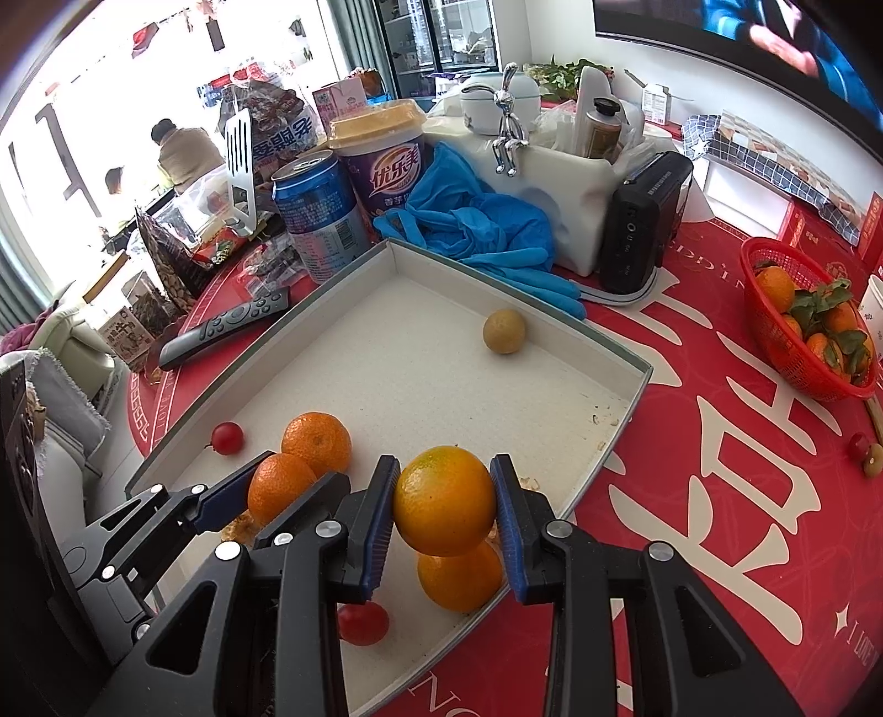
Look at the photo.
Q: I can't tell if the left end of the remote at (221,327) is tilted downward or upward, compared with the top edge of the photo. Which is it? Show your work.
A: Ends: left (157,363); right (288,294)
Result: downward
